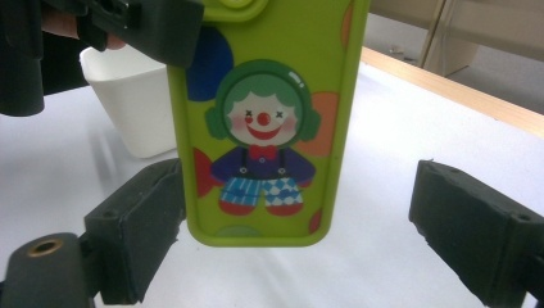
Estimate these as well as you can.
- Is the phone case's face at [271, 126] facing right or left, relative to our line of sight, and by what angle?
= 2 degrees right
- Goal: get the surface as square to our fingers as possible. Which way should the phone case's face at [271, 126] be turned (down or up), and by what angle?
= turn it 5 degrees up
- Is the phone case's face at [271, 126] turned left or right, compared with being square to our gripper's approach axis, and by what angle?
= 1 degree right
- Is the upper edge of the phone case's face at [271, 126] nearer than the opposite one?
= yep
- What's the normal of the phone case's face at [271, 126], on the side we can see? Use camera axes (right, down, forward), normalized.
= x=0.03, y=0.39, z=-0.92
